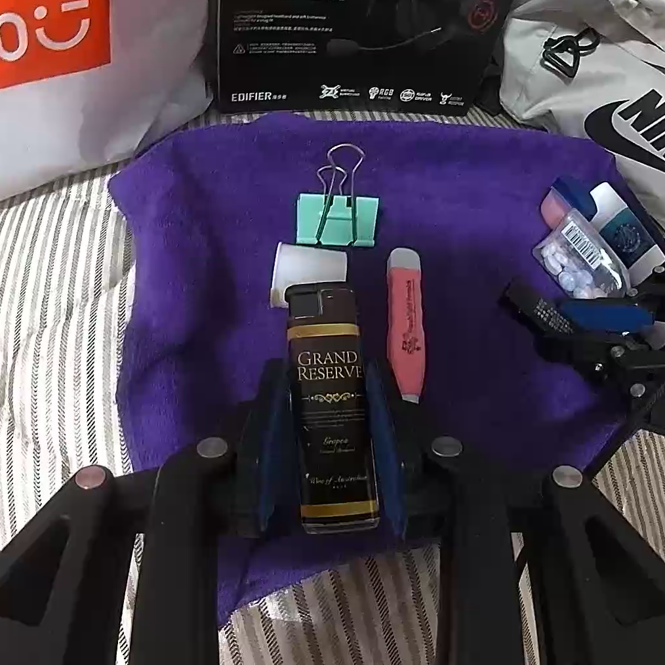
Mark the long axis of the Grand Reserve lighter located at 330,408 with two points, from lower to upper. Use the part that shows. 343,533 and 318,282
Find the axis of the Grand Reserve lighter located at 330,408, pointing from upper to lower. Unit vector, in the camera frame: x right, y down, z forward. (0.10, 0.94, -0.34)
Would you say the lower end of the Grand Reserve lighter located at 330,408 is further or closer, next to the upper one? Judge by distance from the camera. Closer.
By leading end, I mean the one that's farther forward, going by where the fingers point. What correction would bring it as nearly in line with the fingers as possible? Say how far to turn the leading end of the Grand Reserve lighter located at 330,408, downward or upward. Turn it 45° downward.
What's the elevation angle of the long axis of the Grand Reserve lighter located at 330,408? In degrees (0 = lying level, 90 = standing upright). 3°.
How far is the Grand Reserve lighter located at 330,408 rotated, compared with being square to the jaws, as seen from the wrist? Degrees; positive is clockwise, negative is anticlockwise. -8
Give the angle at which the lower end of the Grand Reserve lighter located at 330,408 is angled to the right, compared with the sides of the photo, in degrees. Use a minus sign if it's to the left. 6
